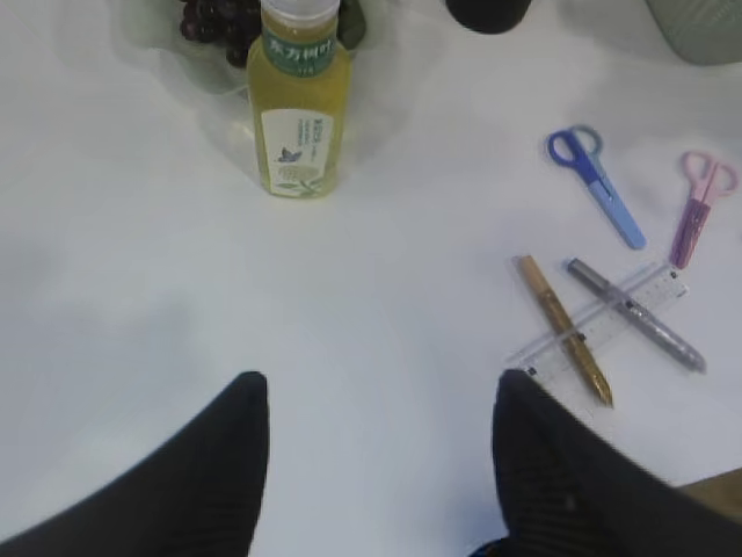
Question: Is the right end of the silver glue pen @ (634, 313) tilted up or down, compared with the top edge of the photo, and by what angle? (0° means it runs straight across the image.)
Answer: 39 degrees down

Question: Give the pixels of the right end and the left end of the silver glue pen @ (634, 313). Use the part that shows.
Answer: (705, 370) and (570, 261)

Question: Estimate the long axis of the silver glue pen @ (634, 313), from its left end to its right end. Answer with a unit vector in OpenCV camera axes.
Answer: [0.75, 0.65, -0.13]

